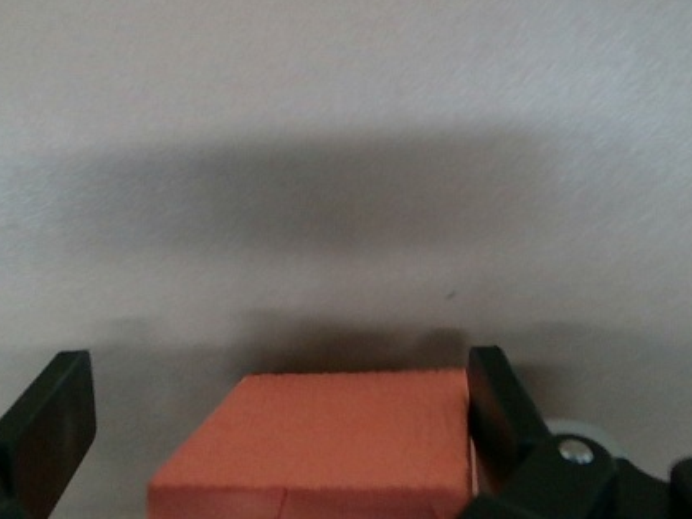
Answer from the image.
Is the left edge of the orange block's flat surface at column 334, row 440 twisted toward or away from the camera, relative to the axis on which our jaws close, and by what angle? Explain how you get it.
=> Normal (right, down, forward): [-0.09, -0.97, -0.22]
Line between the fingertips: [1.00, -0.02, 0.04]
Result: away by 5 degrees
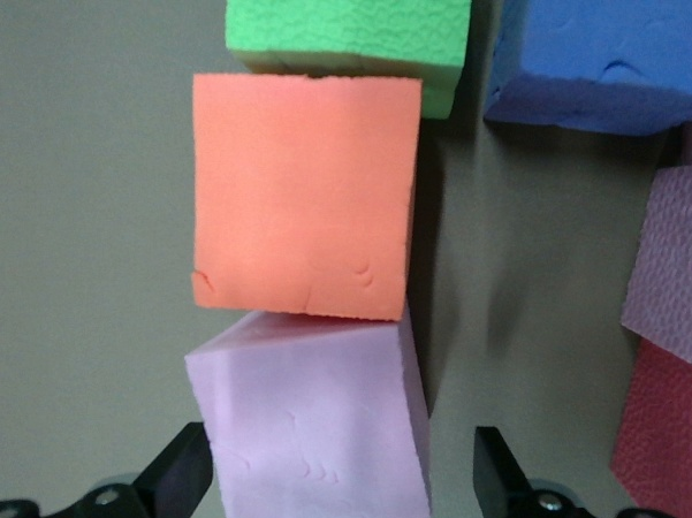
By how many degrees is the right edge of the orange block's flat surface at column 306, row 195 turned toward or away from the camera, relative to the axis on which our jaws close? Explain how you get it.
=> Normal (right, down, forward): [-0.14, 0.14, -0.98]
Line between the fingertips: [1.00, -0.02, -0.06]
Result: toward by 5 degrees
